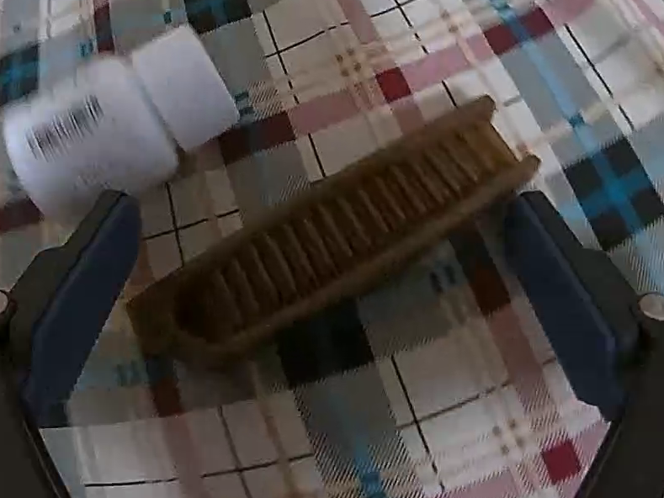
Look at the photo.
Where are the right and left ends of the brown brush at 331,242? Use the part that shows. 511,121 and 142,345
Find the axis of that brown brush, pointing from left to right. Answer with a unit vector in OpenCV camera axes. x=0.85, y=-0.53, z=0.05
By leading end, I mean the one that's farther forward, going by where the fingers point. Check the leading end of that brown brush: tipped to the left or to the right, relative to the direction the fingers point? Right
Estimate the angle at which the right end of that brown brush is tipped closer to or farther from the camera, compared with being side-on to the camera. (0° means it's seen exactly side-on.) 4° farther
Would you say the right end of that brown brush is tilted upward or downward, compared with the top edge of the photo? Up
